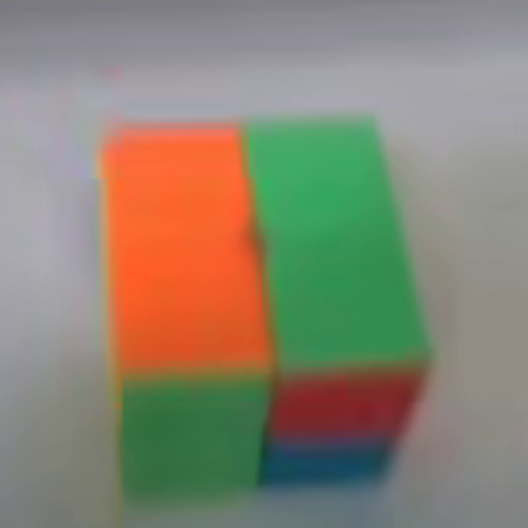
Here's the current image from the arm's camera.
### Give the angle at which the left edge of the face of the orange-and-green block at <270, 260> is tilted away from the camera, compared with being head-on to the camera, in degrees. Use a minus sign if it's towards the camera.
-8

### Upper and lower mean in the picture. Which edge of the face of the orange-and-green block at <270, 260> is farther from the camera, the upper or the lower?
The upper edge

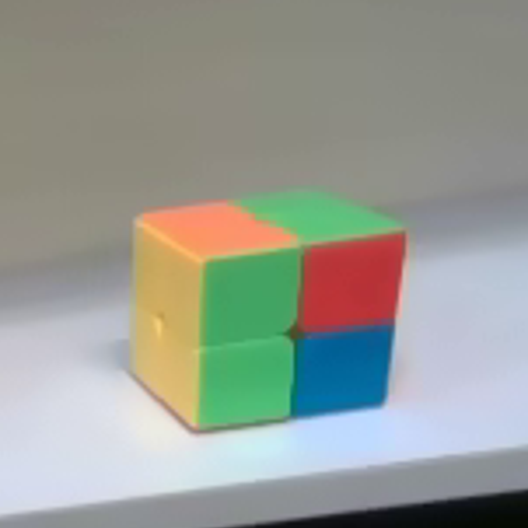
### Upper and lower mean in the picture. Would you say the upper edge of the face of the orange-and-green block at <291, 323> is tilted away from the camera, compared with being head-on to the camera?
Nope

